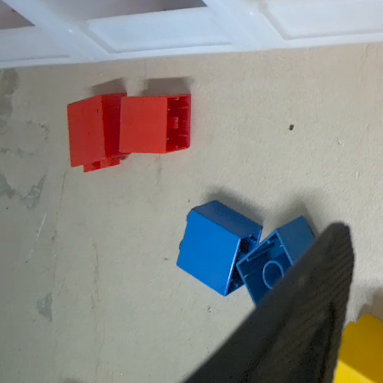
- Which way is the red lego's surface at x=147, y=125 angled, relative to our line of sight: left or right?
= left
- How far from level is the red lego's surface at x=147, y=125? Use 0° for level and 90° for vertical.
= 1 deg
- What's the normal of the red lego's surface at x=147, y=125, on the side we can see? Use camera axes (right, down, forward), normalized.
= (-0.76, 0.19, -0.62)
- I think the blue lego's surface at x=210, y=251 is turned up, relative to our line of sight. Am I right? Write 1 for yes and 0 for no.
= 0
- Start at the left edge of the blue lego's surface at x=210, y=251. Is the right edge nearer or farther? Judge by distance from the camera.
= nearer
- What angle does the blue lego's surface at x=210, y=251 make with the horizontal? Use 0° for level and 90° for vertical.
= 0 deg
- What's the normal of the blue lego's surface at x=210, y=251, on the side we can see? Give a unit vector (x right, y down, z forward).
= (-0.77, 0.19, -0.61)
